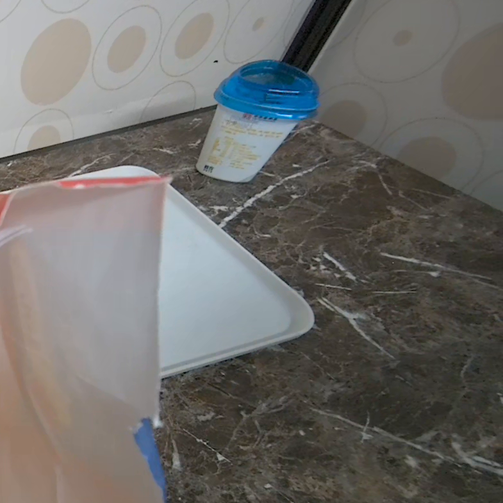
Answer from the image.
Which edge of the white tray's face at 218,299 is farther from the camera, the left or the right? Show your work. Normal (right, down, forward): [0.41, -0.72, -0.56]
Result: The right edge
